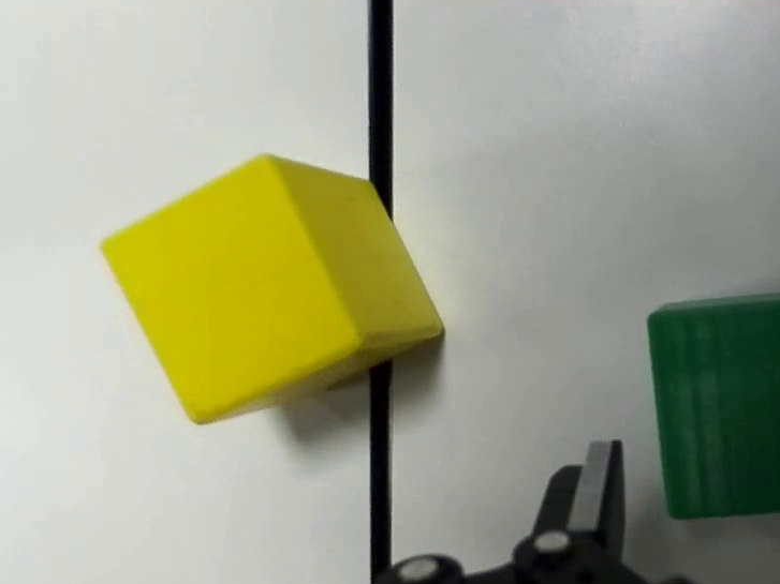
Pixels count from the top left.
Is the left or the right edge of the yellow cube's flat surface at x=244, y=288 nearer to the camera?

right

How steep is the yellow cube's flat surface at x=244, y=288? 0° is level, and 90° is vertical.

1°

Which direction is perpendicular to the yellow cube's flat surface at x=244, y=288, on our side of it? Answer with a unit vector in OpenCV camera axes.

[-0.42, 0.01, -0.91]

